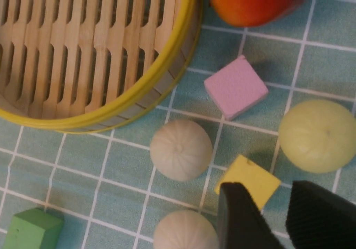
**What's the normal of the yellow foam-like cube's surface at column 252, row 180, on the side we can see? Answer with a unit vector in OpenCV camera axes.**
[-0.15, -0.07, -0.99]

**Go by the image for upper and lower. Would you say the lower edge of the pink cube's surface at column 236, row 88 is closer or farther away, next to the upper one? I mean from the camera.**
Closer.

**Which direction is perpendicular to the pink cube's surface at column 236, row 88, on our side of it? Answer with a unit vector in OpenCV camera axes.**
[-0.14, -0.08, -0.99]

